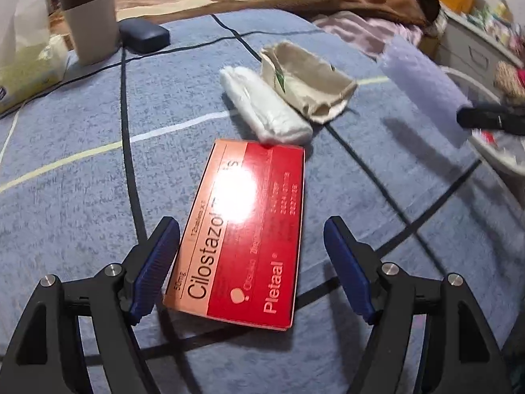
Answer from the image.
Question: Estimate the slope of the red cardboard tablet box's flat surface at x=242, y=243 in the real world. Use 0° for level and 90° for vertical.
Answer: 3°

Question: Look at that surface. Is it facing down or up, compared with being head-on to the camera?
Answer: Up

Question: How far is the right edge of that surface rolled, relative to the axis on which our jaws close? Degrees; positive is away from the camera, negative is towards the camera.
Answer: -2

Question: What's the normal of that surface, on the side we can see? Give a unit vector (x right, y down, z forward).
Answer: [0.01, -0.54, -0.84]

